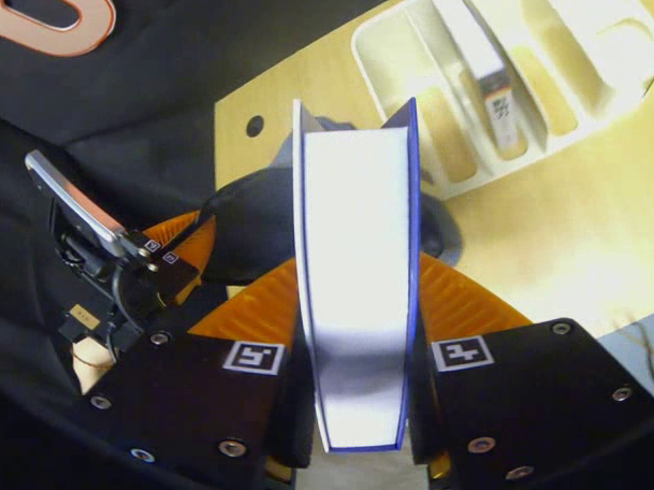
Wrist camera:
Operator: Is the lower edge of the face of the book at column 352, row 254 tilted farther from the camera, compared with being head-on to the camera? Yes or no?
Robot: yes
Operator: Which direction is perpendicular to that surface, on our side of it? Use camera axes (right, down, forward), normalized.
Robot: [-0.10, 0.21, -0.97]
